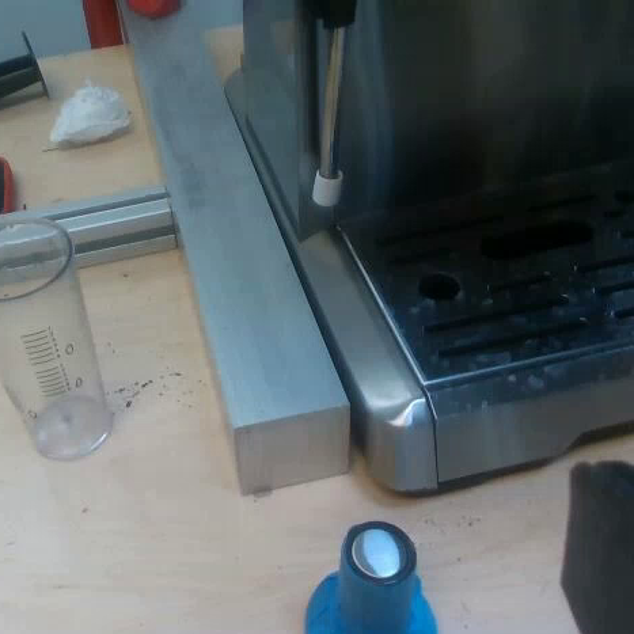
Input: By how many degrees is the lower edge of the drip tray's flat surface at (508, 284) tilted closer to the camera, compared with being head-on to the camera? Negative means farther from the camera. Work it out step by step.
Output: Normal (right, down, forward): x=0.01, y=-0.70, z=-0.71
Result: 47
